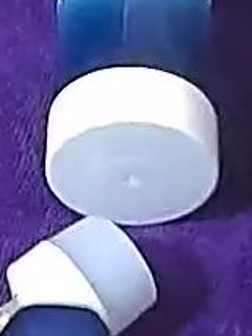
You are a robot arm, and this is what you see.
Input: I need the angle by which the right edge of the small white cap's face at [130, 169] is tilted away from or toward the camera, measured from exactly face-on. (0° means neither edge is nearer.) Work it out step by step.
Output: Normal (right, down, forward): x=-0.03, y=0.75, z=-0.66
Result: 2 degrees toward.
